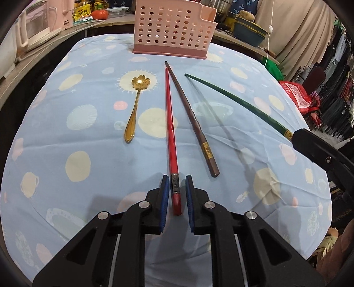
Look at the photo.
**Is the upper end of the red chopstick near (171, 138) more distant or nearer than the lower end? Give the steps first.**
Ends: upper (165, 61); lower (177, 215)
Axis, lower to upper (right, down, forward): (-0.09, -0.86, 0.51)
Result: More distant

